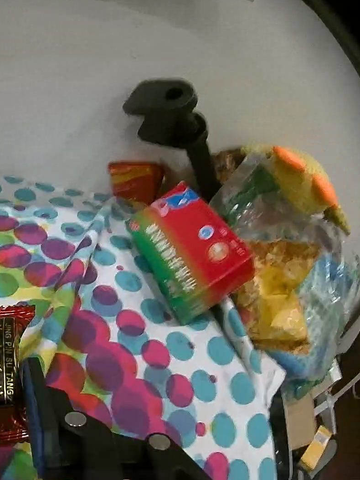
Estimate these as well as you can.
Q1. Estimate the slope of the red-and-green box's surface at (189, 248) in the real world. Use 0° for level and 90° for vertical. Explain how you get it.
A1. Normal (right, down, forward): x=-0.28, y=-0.61, z=-0.74
Up: x=0.43, y=-0.80, z=-0.41
Result: 48 degrees

